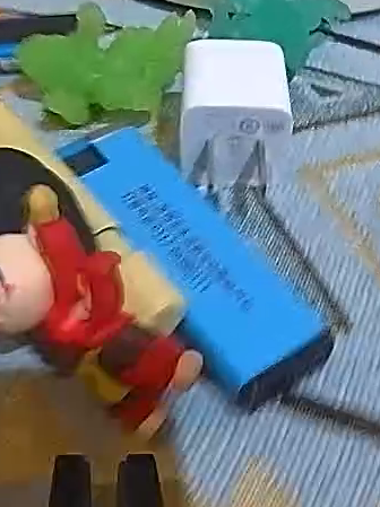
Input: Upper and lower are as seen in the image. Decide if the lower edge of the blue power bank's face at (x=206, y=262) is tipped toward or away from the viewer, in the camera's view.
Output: Toward
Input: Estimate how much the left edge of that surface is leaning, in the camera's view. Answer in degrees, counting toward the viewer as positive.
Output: 0
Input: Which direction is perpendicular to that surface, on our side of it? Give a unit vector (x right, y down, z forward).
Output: [-0.02, -0.58, -0.81]
